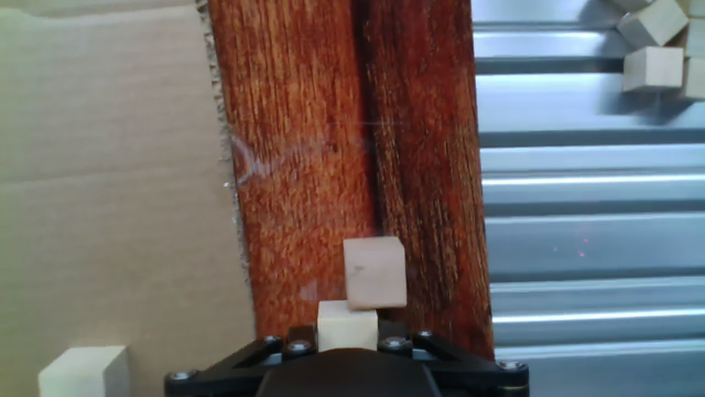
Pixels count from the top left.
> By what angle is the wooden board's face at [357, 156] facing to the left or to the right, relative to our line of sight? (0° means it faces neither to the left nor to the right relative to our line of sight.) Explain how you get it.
Normal (right, down, forward): (0.05, 0.13, -0.99)
Result: right by 3 deg
